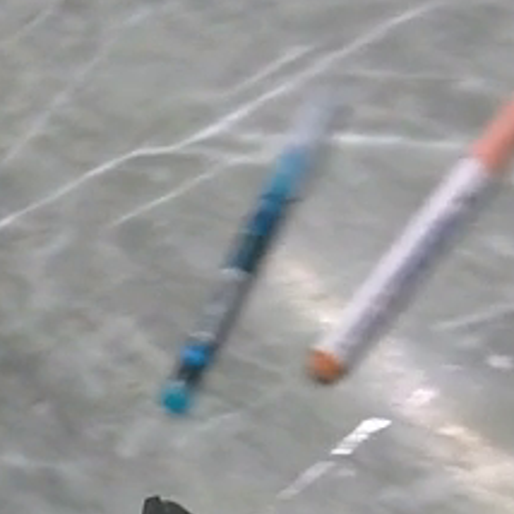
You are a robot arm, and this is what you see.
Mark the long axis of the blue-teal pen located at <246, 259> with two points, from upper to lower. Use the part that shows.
<329, 94> and <169, 412>

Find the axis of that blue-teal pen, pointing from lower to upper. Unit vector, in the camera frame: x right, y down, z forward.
(0.40, -0.85, 0.35)

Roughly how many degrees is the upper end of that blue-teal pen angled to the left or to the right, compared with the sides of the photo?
27 degrees to the right.

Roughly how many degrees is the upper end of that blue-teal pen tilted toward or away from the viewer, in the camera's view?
21 degrees away from the viewer.

